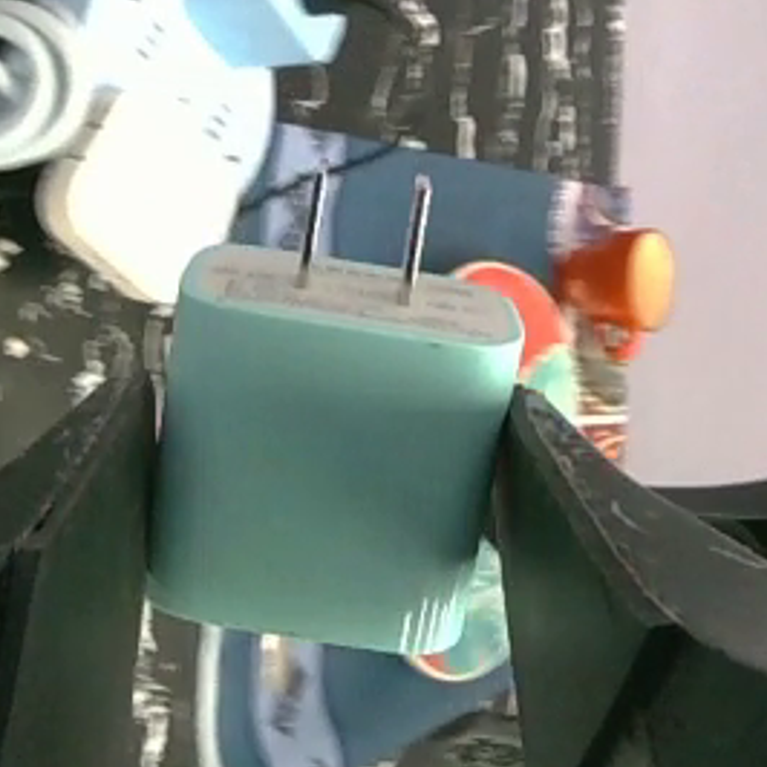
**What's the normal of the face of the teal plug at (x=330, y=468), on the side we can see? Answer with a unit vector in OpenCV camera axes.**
[0.00, 0.36, -0.93]

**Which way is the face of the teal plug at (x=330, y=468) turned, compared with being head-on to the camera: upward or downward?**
Down

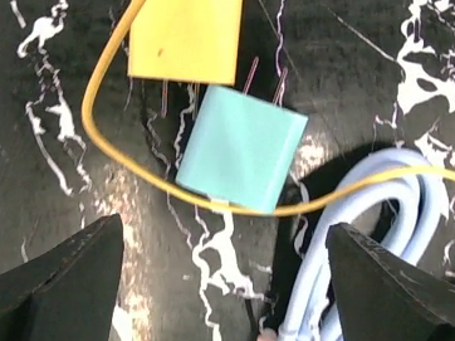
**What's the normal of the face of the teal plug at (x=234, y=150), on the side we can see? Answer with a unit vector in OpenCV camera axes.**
[0.00, 0.03, -1.00]

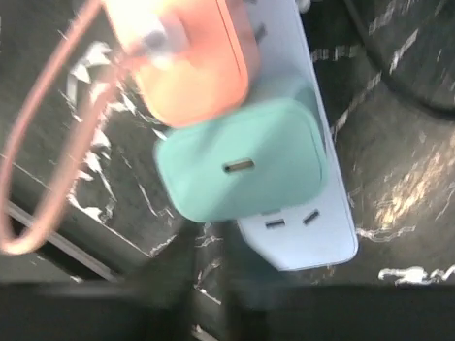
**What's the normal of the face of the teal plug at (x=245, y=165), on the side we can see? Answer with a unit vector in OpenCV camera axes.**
[-0.15, 0.40, -0.91]

